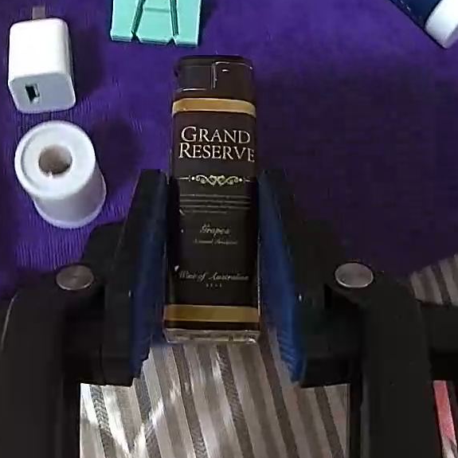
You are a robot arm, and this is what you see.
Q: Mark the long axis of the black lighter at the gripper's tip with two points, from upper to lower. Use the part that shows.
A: x=214, y=56 and x=210, y=343
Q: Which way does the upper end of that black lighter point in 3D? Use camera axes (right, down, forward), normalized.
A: (0.00, -0.98, 0.20)
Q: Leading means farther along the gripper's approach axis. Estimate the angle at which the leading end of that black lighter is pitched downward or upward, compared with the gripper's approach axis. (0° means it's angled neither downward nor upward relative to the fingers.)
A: 44 deg upward
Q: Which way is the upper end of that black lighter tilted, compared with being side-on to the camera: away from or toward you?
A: away from me
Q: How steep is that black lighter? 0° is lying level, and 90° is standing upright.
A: 5 deg
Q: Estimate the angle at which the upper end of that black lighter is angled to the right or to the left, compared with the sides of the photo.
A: 1 deg to the right
